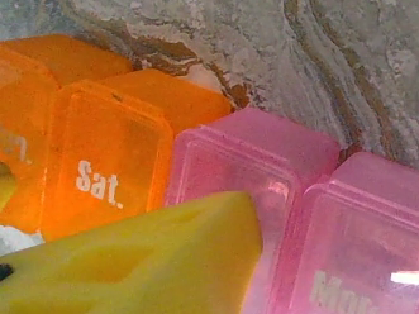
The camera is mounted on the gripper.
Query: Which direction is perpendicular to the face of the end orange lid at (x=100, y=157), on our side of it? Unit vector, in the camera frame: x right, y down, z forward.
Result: x=-0.59, y=0.29, z=-0.75
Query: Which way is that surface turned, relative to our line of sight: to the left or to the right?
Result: left
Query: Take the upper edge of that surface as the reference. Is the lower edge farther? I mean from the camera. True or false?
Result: true
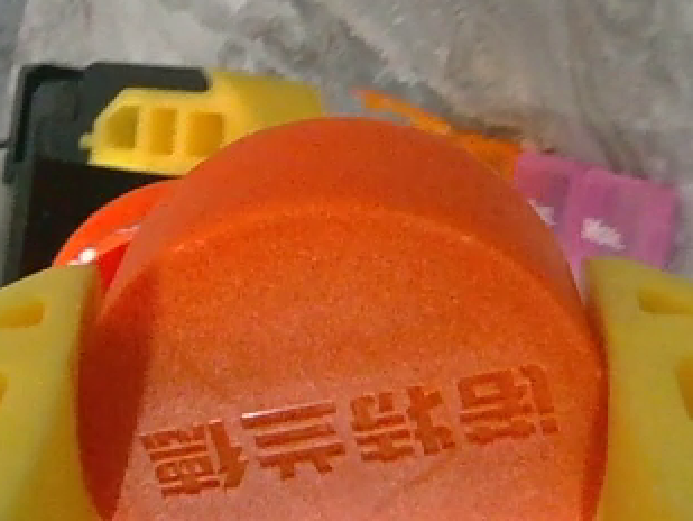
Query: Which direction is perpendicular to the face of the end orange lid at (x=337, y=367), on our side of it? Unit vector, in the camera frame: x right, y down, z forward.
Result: x=-0.01, y=0.47, z=-0.88
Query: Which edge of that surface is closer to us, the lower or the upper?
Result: upper
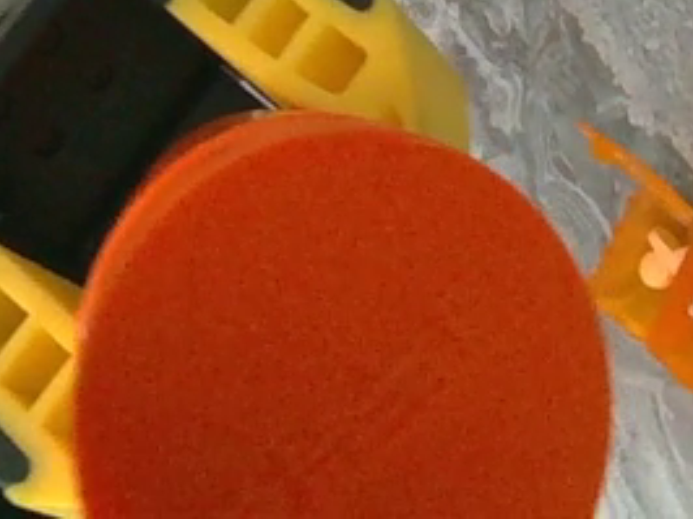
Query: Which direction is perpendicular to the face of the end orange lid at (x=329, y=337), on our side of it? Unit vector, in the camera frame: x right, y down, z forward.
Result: x=0.14, y=0.06, z=-0.99
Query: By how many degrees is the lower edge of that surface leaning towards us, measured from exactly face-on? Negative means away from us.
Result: -8
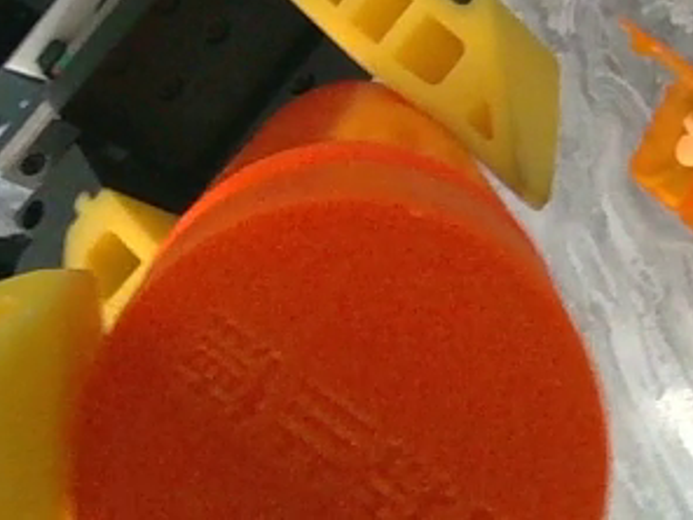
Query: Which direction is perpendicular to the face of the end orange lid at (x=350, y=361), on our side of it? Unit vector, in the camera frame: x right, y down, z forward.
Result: x=-0.01, y=0.25, z=-0.97
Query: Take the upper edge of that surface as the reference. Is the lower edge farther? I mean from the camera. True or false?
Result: true
